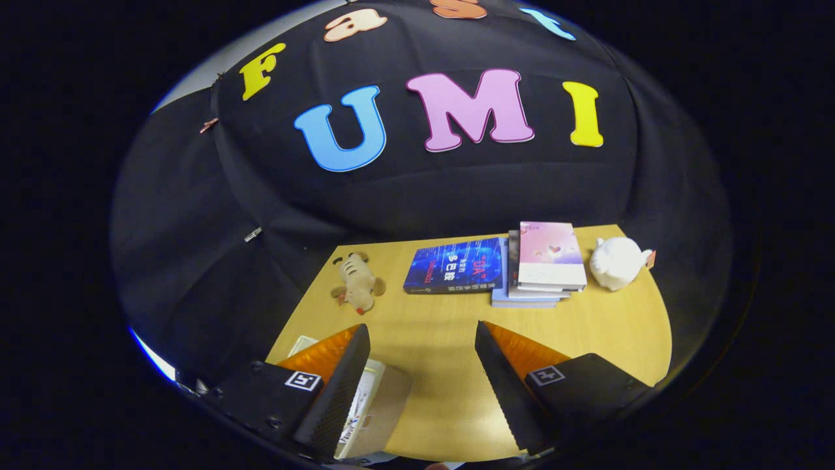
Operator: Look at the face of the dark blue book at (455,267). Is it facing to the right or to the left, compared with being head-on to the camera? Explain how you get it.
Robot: Normal (right, down, forward): x=-0.39, y=-0.77, z=-0.50
Result: to the left
